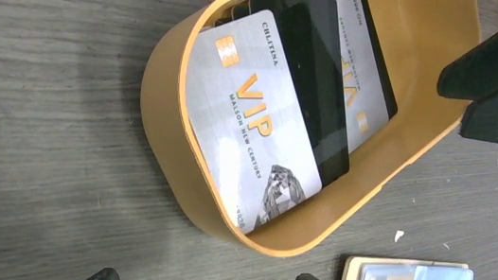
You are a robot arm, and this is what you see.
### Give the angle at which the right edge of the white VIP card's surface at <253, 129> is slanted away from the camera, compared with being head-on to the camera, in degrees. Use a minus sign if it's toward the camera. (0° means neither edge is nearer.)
37

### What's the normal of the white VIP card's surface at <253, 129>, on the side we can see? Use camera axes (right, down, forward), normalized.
(0.59, -0.03, -0.81)

